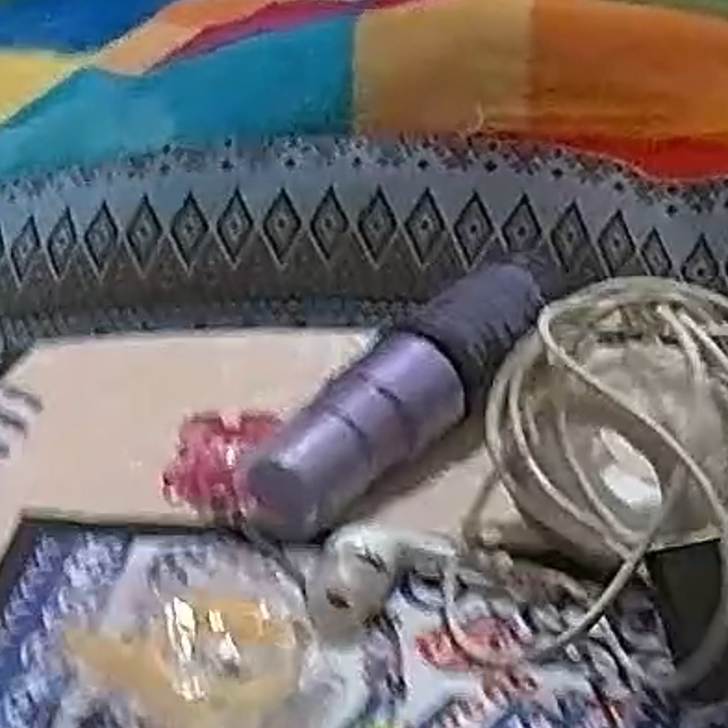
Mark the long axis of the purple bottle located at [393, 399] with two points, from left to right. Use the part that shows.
[254, 535] and [538, 271]
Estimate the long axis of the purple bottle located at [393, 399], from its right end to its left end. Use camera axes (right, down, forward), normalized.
[-0.61, 0.58, -0.54]
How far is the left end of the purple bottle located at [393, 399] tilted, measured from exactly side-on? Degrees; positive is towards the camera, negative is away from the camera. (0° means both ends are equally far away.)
34
